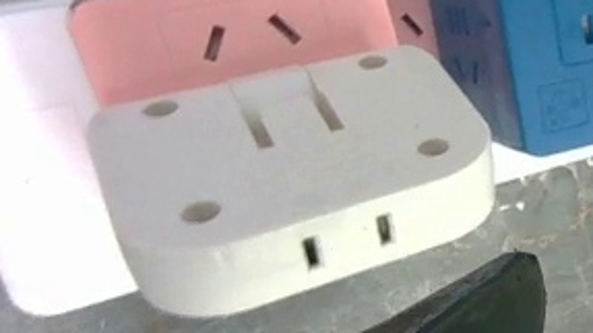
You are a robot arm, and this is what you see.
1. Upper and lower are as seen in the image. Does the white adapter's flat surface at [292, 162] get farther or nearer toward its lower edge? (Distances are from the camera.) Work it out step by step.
Normal (right, down, forward): (-0.22, -0.78, -0.59)
Result: nearer
